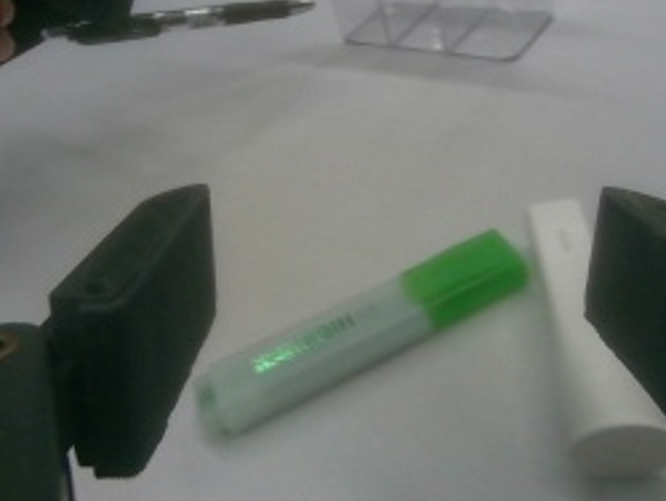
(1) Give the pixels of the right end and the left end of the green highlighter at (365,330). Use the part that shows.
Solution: (525,250) and (197,413)
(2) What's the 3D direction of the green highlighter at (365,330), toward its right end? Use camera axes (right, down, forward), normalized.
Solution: [0.90, -0.42, 0.08]
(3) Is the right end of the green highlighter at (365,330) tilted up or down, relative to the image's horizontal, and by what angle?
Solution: 26 degrees up
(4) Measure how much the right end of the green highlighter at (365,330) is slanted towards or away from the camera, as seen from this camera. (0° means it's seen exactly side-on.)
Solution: 4 degrees away
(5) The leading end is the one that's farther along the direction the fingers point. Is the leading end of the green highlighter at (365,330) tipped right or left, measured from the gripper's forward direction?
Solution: right
